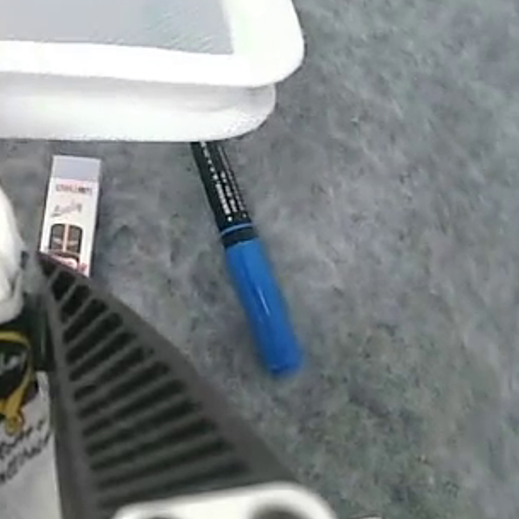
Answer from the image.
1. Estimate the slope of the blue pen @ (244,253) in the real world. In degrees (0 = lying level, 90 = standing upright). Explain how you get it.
Ends: upper (204,140); lower (287,375)
Axis, lower to upper (right, down, forward): (-0.31, -0.93, 0.21)
Up: (0.30, -0.29, -0.91)
Result: 1°.
